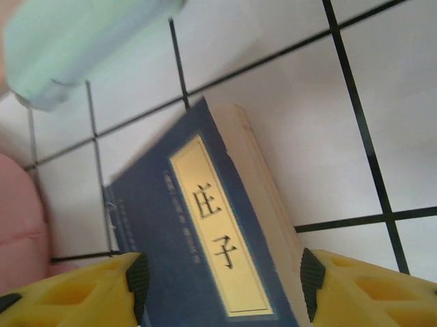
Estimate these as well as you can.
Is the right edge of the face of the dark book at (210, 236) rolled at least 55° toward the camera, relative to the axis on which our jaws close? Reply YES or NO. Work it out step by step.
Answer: Normal (right, down, forward): (-0.66, 0.08, -0.75)
Line between the fingertips: (1.00, -0.02, -0.01)
Result: NO
